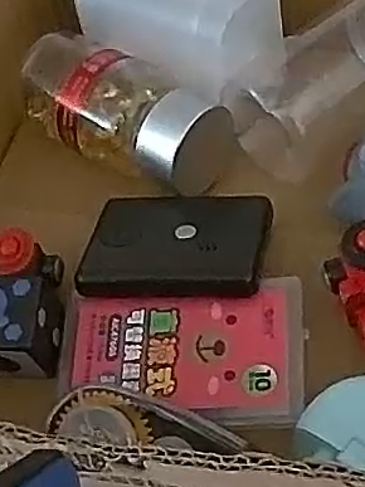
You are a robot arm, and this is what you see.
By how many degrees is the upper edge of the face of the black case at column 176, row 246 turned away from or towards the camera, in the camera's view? 44 degrees away from the camera
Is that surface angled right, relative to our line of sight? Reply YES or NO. NO
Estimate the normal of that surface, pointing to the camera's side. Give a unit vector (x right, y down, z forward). (-0.18, -0.68, -0.71)
